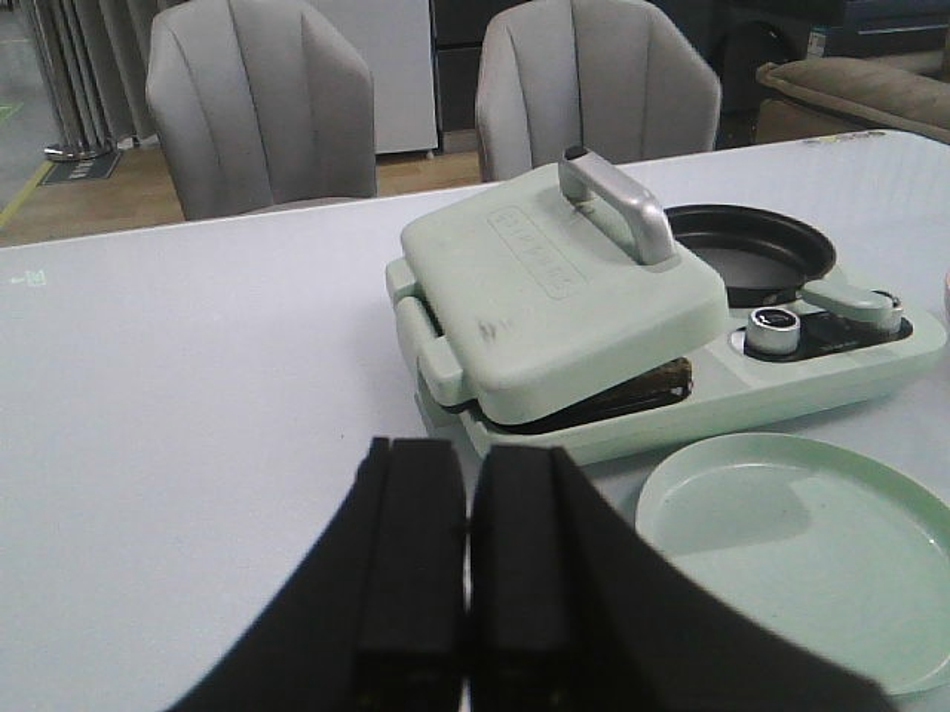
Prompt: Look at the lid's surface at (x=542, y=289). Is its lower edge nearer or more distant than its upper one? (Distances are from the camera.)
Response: Nearer

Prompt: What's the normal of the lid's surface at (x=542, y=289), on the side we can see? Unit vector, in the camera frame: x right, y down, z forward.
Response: [-0.28, -0.74, -0.61]

